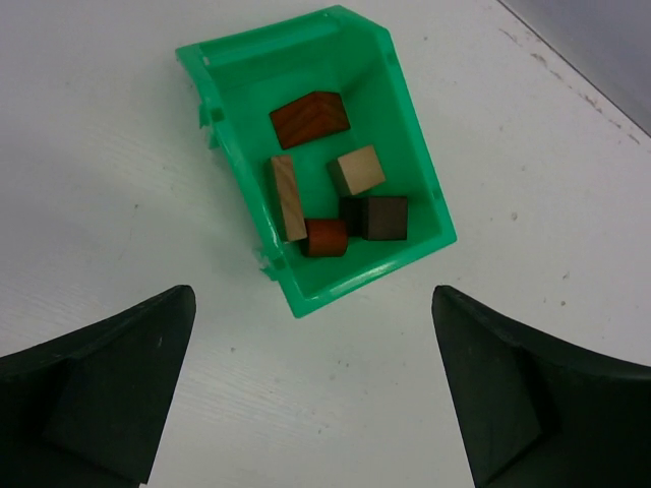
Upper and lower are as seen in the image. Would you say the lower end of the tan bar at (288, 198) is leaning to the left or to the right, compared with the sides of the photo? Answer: to the right
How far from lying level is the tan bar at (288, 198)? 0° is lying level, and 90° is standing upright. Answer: 3°
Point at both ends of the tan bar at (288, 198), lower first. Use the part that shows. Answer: (297, 240) and (280, 155)
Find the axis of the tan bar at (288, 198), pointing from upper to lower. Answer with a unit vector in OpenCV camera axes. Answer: [0.20, 0.98, 0.04]
